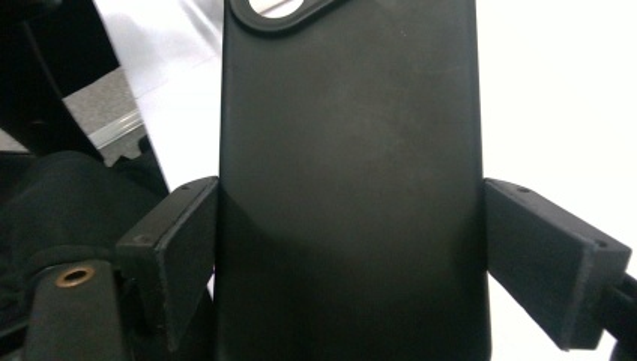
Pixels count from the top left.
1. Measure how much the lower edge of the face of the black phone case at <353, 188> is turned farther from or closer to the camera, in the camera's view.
1° closer to the camera
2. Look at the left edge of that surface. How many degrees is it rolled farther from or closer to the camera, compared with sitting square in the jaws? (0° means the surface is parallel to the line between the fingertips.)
3° farther from the camera
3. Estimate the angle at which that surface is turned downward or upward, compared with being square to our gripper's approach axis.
21° upward
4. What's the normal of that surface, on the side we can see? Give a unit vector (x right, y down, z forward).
(-0.05, -0.05, -1.00)
